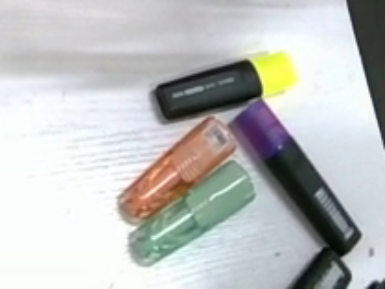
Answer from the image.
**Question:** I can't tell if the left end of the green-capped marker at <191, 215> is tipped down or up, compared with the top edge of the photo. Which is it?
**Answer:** down

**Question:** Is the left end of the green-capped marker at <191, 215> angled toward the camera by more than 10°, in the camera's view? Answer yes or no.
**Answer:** yes

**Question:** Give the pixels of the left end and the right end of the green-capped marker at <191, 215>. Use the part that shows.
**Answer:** <132, 255> and <248, 176>

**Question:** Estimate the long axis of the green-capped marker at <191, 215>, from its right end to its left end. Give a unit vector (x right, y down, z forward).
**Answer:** (-0.77, 0.45, -0.46)

